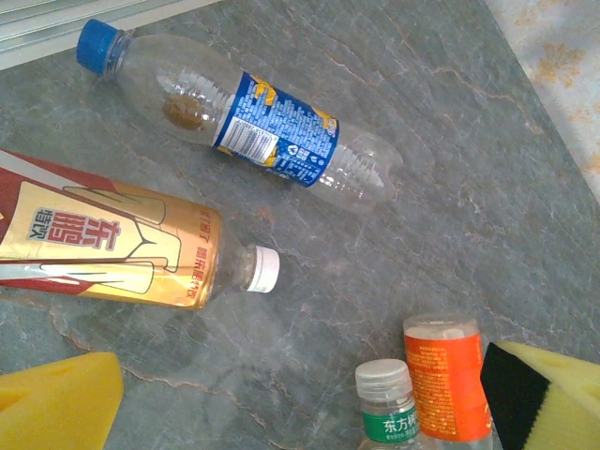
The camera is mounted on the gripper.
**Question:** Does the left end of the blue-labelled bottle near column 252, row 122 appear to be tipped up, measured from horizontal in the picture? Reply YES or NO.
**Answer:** YES

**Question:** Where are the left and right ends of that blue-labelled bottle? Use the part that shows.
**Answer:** column 79, row 39 and column 396, row 191

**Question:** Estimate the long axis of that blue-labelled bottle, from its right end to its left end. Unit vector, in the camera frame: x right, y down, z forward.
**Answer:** x=-0.89, y=-0.38, z=-0.27

